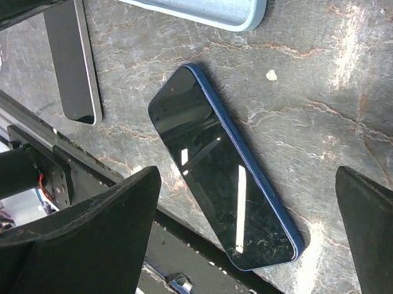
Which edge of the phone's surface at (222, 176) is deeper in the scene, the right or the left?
left
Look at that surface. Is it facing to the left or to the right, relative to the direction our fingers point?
left
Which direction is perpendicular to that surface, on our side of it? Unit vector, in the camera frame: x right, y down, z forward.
(-0.72, 0.33, -0.62)
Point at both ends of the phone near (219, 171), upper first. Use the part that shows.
(163, 75) and (277, 271)
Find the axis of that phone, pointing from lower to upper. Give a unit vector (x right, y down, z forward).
(-0.50, -0.86, 0.12)
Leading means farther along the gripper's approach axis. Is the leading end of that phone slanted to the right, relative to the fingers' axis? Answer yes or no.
no
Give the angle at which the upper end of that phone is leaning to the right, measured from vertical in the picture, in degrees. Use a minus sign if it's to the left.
-30
